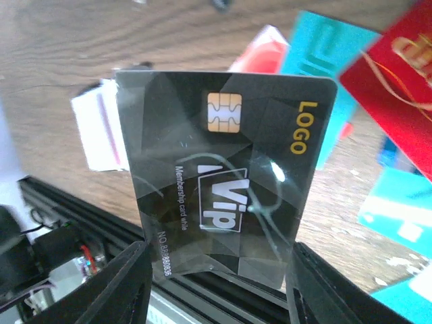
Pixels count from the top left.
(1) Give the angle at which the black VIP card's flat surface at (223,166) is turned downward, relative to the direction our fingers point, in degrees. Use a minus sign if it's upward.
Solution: 7
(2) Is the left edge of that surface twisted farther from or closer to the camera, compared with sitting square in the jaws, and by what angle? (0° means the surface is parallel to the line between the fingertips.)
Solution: Farther by 3 deg.
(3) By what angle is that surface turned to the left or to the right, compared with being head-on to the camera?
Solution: Left by 3 deg.
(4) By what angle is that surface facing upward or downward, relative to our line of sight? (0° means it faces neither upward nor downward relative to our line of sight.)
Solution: Down by 33 deg.
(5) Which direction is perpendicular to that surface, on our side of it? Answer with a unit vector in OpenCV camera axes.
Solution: (-0.07, 0.52, -0.85)
